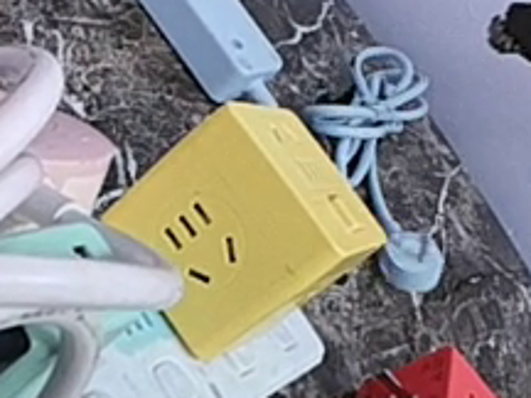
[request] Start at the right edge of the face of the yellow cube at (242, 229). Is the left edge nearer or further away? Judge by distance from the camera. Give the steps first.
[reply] Normal (right, down, forward): (-0.41, 0.19, -0.89)
Result: further away
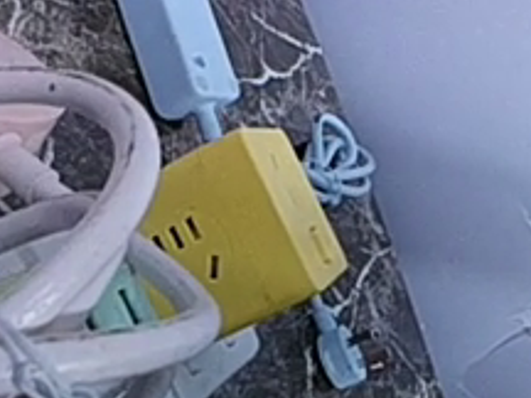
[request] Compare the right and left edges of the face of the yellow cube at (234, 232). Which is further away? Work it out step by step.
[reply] Normal (right, down, forward): (-0.34, -0.05, -0.94)
Result: the left edge
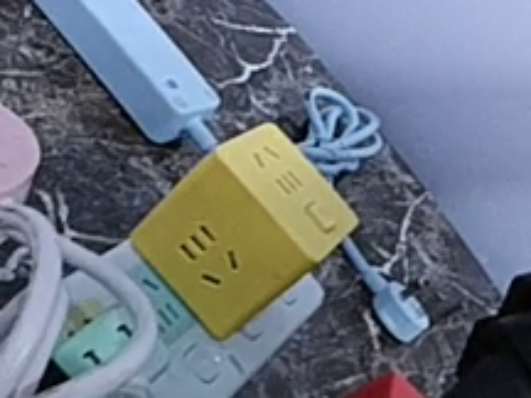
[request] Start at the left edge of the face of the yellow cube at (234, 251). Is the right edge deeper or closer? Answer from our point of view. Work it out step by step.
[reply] Normal (right, down, forward): (-0.32, 0.25, -0.91)
Result: closer
